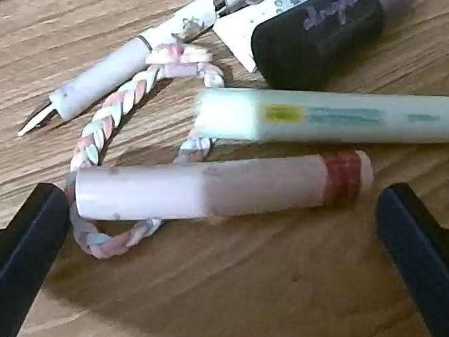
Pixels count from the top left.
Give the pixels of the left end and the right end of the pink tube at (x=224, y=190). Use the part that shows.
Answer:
(x=75, y=198) and (x=373, y=172)
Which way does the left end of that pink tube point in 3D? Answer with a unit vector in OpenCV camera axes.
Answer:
x=-0.99, y=0.08, z=-0.10
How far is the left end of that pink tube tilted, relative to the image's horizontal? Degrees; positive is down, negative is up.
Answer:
5
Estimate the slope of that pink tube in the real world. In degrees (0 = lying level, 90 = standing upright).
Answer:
3°
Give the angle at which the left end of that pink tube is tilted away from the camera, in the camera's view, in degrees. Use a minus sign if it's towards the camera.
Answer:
-6
